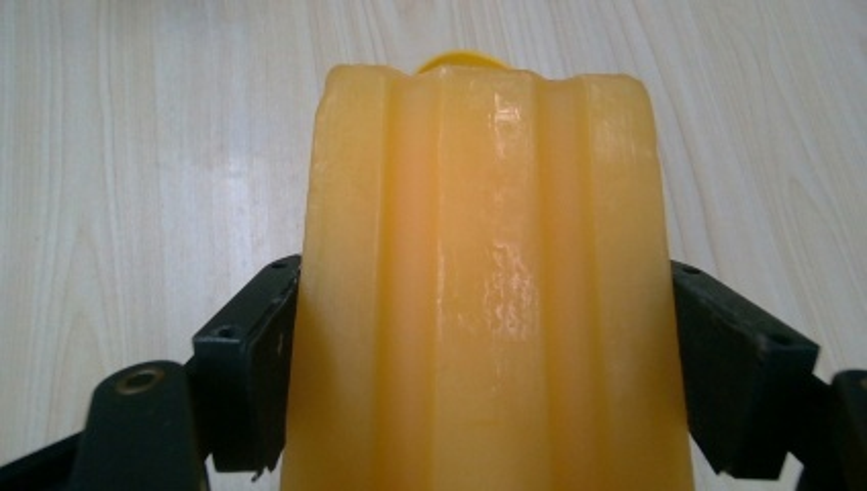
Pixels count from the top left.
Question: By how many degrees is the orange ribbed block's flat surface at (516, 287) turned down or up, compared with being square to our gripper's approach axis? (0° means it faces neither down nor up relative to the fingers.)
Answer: up by 30 deg

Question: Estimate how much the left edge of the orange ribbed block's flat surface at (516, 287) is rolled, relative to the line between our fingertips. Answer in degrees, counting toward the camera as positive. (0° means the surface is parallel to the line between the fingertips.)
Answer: 1

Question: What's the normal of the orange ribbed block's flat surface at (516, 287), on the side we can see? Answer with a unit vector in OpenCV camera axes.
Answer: [0.03, -0.22, -0.98]

